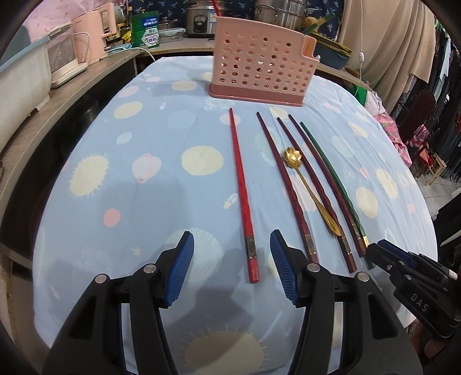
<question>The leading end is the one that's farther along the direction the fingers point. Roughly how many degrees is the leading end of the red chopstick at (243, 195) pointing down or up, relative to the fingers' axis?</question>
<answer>Up by 41 deg.</answer>
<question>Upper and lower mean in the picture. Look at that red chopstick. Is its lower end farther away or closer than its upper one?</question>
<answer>Closer.</answer>
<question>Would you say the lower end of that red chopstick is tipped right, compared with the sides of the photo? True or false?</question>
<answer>True.</answer>
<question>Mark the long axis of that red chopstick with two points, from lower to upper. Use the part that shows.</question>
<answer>(254, 283) and (230, 108)</answer>
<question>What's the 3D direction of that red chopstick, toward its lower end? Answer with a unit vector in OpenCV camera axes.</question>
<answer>[0.08, 0.83, -0.56]</answer>
